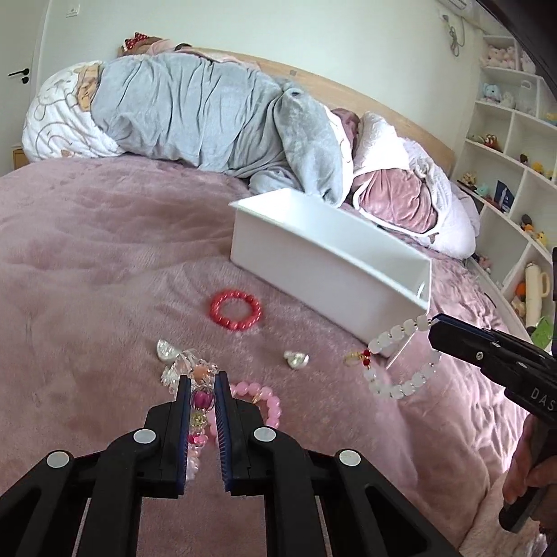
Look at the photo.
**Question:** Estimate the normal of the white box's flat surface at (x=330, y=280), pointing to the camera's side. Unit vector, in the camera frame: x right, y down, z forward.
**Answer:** x=-0.53, y=0.44, z=-0.72

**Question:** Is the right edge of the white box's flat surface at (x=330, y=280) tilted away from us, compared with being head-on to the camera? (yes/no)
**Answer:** No

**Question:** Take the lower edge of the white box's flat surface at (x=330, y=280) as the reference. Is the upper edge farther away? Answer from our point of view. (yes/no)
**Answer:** No

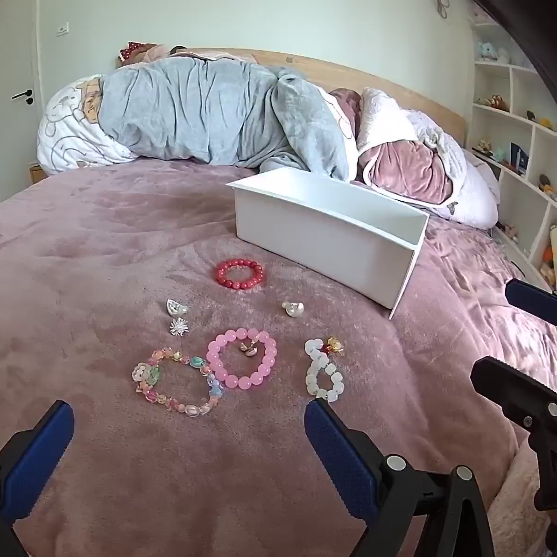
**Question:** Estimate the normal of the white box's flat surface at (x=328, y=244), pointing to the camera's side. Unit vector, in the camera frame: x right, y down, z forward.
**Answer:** x=-0.58, y=0.49, z=-0.64

